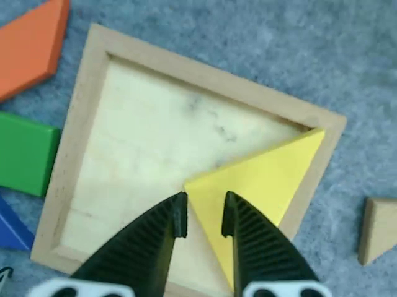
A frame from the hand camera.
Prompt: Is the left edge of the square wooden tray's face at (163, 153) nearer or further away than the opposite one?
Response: Further away.

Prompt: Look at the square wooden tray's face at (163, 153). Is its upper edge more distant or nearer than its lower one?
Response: Nearer.

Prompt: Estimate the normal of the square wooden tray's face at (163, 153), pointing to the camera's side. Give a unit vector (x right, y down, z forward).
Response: [-0.09, 0.19, -0.98]

